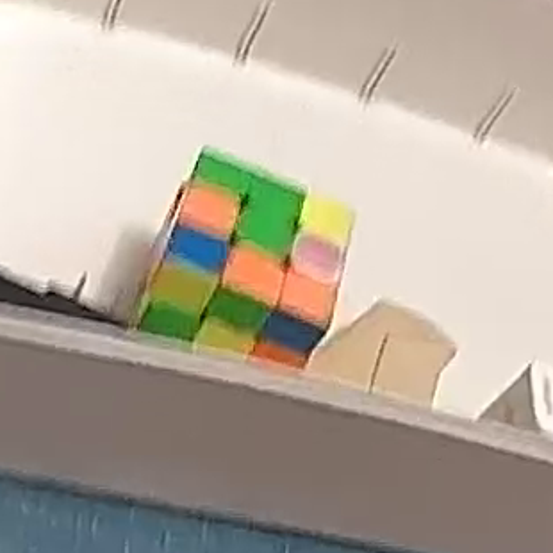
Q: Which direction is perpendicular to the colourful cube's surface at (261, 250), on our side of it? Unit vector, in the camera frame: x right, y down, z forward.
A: (0.38, -0.60, -0.70)
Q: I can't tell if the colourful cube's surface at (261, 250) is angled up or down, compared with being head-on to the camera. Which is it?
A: Up.
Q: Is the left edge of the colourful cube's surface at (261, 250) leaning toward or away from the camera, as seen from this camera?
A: Toward the camera.
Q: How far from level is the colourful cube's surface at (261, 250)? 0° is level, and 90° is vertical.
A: 1°.
